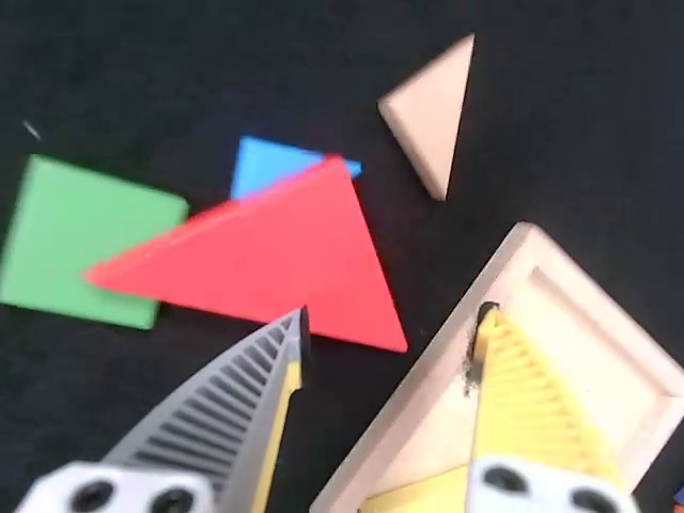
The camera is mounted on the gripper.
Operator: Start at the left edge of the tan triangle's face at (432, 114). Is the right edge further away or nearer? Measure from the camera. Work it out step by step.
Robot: Normal (right, down, forward): x=0.35, y=0.06, z=-0.93
Result: Further away
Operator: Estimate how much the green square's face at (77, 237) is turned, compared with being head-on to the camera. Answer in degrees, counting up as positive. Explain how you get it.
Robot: Normal (right, down, forward): x=0.34, y=0.15, z=-0.93
Result: -7
